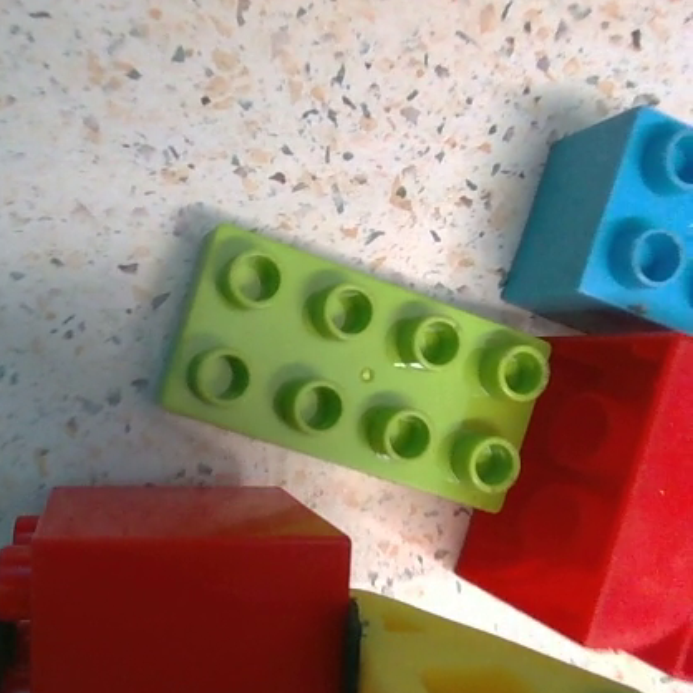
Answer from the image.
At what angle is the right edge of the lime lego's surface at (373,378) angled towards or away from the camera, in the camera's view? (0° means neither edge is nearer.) 26 degrees away
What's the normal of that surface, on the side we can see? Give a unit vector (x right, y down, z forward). x=0.41, y=-0.02, z=-0.91
